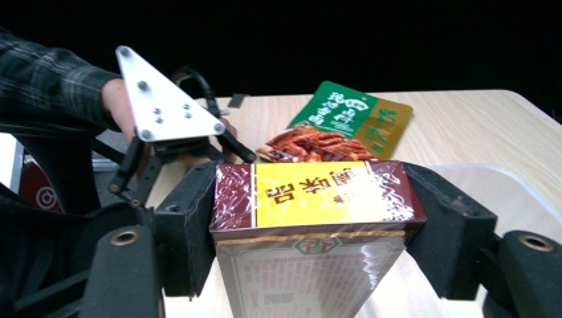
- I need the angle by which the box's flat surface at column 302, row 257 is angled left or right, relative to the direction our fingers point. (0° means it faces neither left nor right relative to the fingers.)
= 5° right
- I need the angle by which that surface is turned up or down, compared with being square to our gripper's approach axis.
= 25° down
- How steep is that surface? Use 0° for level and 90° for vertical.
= 89°
